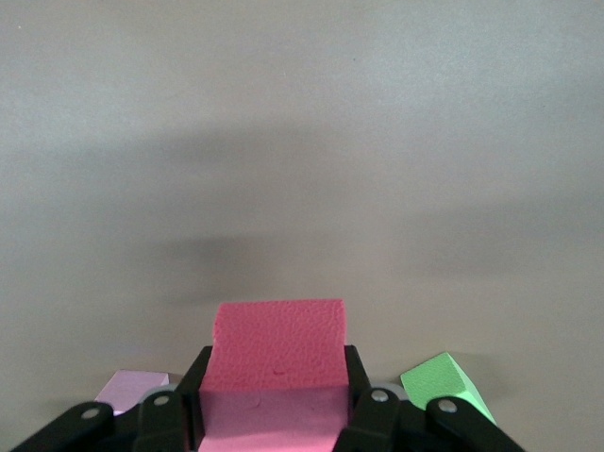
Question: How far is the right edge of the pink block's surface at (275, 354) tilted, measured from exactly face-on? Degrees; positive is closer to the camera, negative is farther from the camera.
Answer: 4

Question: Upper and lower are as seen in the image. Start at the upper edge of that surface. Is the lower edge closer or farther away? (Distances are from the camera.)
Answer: Closer

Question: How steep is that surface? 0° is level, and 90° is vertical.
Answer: 90 degrees

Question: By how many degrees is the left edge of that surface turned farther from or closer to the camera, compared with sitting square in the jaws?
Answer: 0 degrees

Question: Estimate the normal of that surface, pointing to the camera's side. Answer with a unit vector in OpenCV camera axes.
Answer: x=-0.01, y=-0.95, z=-0.31

